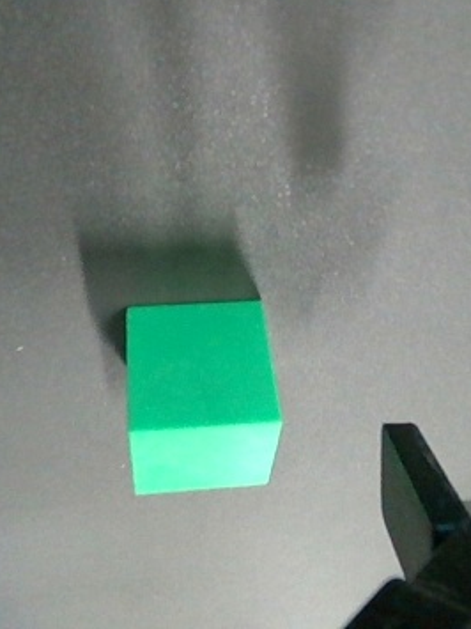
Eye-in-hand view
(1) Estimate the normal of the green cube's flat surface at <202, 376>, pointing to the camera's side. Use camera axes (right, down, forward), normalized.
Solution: (0.06, -0.54, -0.84)
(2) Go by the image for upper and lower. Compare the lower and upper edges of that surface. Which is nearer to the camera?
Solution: Lower.
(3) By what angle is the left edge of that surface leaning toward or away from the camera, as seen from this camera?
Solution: Toward by 1°.
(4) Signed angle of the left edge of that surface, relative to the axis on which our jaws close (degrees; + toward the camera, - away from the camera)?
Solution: 4
